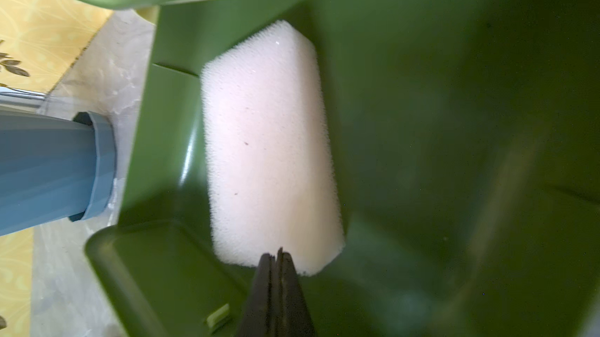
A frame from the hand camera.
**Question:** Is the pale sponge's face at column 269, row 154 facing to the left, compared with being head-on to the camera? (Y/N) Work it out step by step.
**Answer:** Normal (right, down, forward): x=-0.43, y=0.08, z=-0.90
Result: Y

